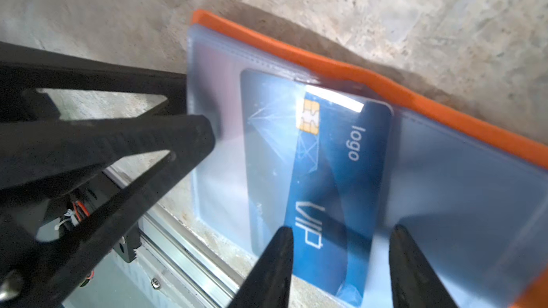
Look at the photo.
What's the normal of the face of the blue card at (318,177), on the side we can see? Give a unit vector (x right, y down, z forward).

(-0.58, 0.46, -0.67)

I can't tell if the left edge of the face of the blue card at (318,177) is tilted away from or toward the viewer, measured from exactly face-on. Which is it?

Away from the viewer.

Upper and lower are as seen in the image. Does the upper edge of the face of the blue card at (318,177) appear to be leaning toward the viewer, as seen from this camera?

Yes.

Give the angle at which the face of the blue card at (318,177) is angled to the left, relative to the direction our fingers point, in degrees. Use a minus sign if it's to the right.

25

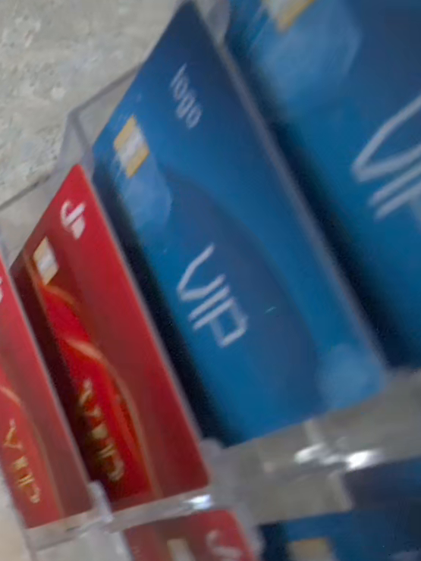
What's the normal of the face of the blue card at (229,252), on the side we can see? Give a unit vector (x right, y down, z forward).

(-0.59, 0.07, -0.81)

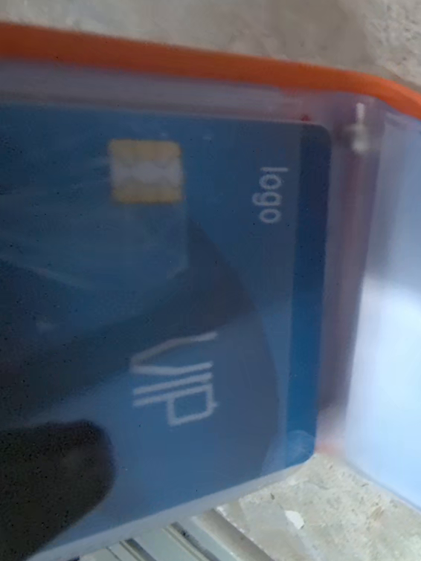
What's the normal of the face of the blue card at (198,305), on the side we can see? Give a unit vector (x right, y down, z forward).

(0.25, 0.43, -0.87)

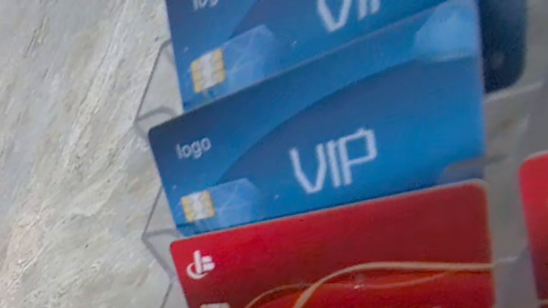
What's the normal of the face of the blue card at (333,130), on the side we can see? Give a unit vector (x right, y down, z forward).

(-0.54, 0.41, -0.74)

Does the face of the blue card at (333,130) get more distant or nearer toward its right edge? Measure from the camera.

Nearer.

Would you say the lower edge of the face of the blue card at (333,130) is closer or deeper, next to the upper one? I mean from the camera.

Deeper.

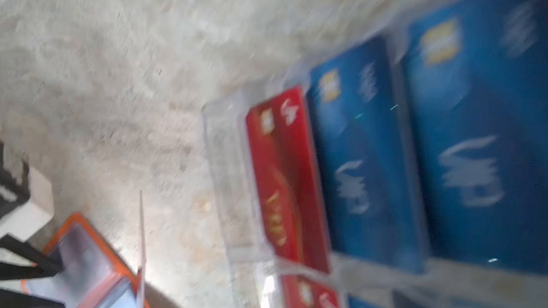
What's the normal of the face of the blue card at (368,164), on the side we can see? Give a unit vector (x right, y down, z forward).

(-0.63, 0.15, -0.76)

